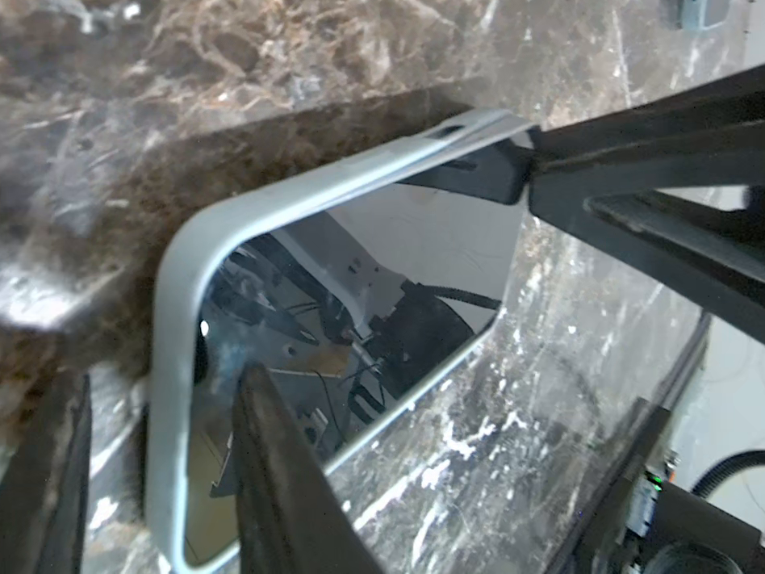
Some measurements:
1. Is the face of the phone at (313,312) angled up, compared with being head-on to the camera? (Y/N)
N
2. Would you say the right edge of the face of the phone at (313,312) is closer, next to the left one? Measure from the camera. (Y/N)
N
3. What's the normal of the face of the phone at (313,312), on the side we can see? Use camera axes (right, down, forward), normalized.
(0.83, 0.35, -0.43)
